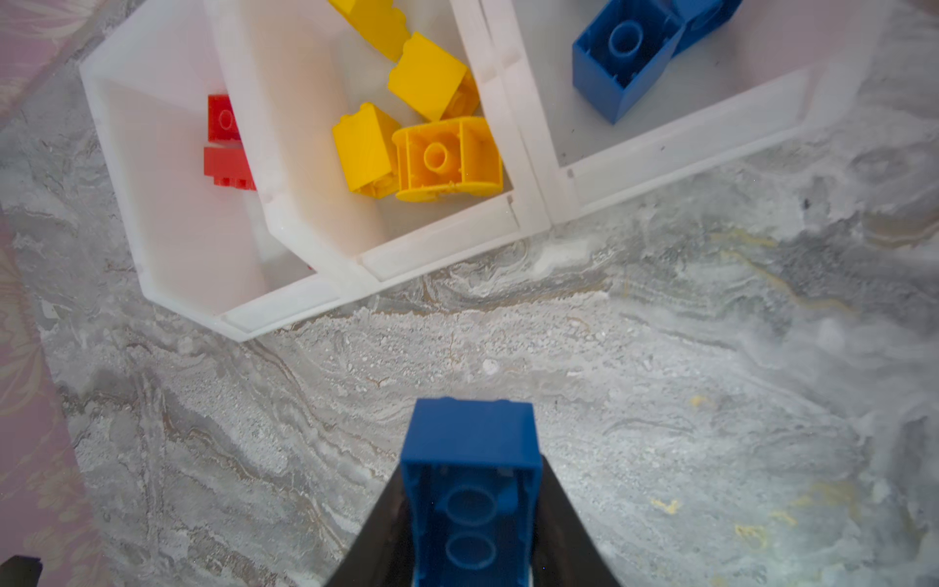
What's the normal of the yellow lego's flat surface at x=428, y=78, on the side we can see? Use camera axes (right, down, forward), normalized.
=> x=-0.33, y=0.12, z=-0.94
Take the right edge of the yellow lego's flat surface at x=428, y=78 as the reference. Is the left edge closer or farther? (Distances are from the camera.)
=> Farther
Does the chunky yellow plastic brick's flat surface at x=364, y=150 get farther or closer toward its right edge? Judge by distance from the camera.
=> Closer
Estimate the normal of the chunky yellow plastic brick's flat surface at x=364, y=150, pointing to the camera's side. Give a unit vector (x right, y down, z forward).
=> x=-0.32, y=0.12, z=-0.94
